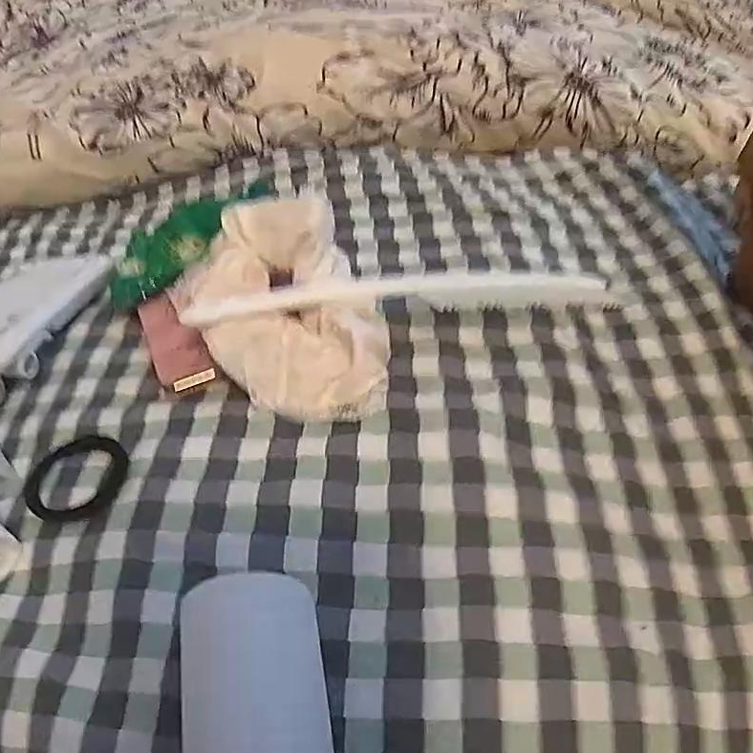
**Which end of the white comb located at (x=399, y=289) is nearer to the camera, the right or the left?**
the left end

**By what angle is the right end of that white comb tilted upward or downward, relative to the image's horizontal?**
upward by 2°

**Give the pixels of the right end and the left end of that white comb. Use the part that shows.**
(x=620, y=296) and (x=179, y=315)

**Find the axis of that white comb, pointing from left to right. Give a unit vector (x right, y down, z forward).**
[0.94, -0.12, 0.33]

